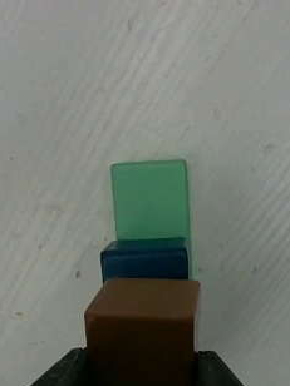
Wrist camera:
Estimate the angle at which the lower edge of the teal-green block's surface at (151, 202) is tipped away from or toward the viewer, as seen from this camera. 2 deg toward the viewer
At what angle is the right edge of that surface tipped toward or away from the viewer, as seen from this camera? 6 deg toward the viewer
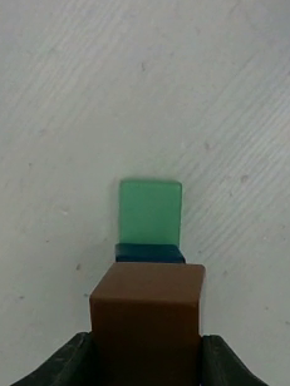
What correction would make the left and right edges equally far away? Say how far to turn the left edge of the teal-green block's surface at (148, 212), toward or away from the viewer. turn it 1 deg away from the viewer
